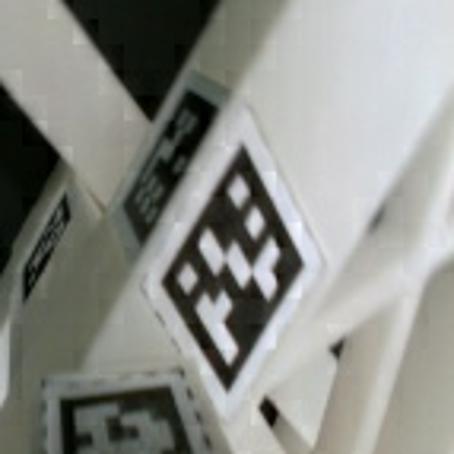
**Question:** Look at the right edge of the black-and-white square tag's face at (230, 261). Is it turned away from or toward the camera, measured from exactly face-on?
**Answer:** Away.

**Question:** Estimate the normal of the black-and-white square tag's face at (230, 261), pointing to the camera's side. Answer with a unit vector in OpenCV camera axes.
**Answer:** (0.35, 0.24, -0.91)

